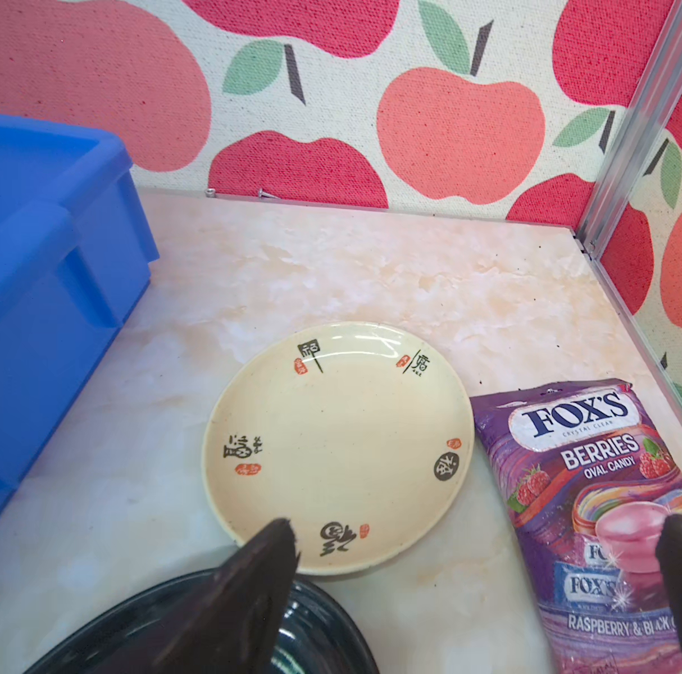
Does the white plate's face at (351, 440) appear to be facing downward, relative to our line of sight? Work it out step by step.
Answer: Normal (right, down, forward): x=-0.04, y=-0.66, z=-0.75
Result: no
